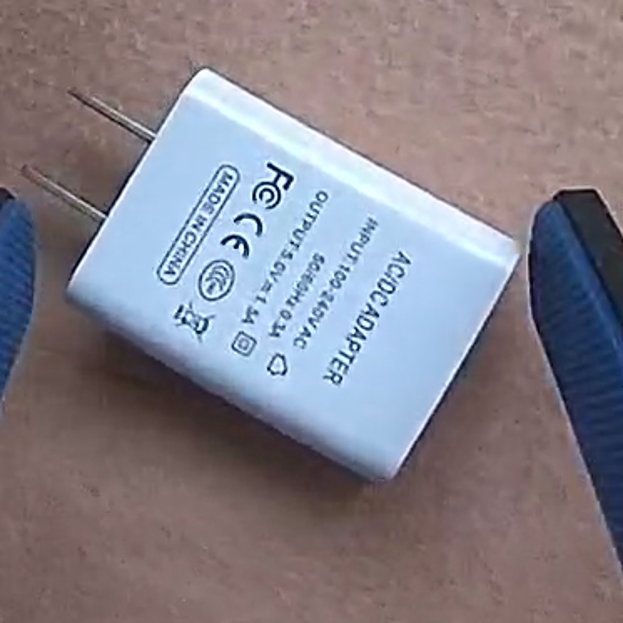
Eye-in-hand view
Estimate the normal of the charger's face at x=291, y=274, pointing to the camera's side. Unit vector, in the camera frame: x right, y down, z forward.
[-0.09, 0.02, -1.00]

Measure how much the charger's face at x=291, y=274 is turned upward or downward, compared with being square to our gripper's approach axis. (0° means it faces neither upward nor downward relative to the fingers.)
Upward by 34 degrees

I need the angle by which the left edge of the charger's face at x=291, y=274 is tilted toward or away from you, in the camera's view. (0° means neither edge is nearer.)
Away from me by 6 degrees

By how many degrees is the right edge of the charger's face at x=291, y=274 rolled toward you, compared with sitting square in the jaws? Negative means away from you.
7

